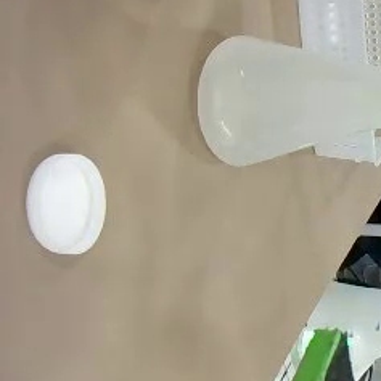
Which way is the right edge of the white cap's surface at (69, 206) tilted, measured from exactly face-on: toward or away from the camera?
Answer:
Away
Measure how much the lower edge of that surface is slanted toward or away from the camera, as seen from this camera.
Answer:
2 degrees away
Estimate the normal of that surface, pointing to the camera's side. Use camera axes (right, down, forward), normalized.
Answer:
[0.81, 0.01, -0.59]
